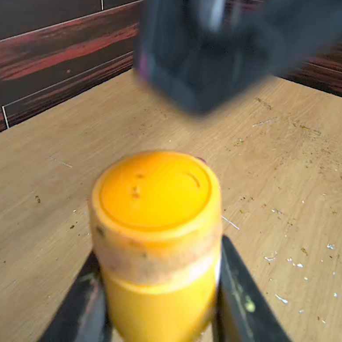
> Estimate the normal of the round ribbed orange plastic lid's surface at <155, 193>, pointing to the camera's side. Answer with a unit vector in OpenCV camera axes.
x=-0.01, y=-0.69, z=-0.72
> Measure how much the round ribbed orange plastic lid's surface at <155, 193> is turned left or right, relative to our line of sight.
Left by 3°
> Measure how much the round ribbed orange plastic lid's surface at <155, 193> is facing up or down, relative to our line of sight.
Up by 40°
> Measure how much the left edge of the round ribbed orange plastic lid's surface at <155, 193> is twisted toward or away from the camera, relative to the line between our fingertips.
Away by 2°
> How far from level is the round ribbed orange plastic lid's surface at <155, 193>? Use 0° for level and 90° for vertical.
3°
